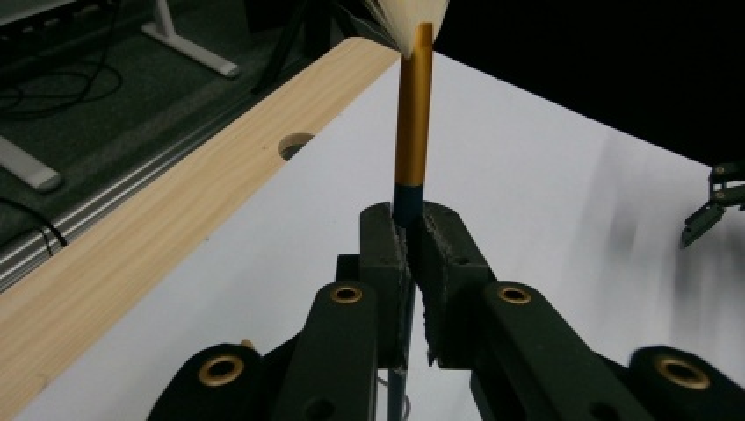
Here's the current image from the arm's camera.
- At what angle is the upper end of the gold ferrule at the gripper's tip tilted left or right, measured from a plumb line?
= Left by 14°
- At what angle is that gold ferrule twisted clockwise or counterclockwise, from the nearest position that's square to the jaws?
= Clockwise by 2°
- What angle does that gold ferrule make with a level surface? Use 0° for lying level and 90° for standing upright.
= 54°
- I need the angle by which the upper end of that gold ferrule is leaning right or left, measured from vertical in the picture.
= Right by 4°
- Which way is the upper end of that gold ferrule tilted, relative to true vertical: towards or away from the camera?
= Away
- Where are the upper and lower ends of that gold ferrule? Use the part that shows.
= (421, 23) and (409, 185)
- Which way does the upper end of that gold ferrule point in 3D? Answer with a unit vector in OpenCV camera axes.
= x=0.04, y=-0.95, z=-0.30
